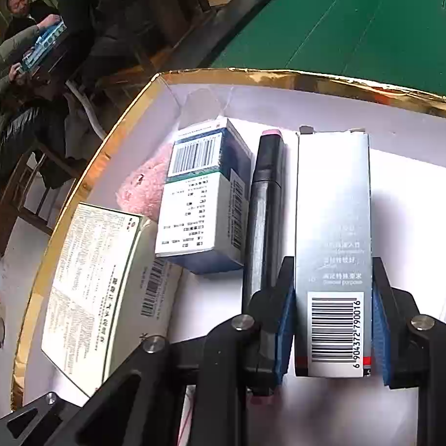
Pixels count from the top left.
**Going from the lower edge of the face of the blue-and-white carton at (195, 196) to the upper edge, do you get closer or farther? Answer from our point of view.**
Farther.

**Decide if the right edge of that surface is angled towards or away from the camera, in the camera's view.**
Towards.

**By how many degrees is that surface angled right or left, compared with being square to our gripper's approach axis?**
13 deg left.

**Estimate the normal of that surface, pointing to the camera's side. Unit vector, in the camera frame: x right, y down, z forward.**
(-0.47, -0.37, -0.80)

